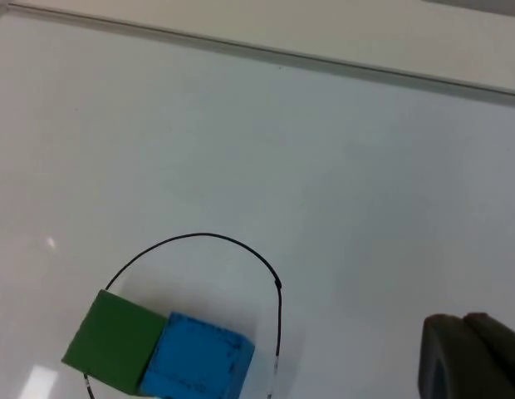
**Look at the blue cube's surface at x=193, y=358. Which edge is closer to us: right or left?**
right

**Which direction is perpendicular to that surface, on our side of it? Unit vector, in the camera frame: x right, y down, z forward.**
x=-0.13, y=-0.42, z=-0.90

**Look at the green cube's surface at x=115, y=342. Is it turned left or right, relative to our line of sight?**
left

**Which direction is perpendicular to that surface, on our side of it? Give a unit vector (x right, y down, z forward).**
x=-0.14, y=-0.42, z=-0.90

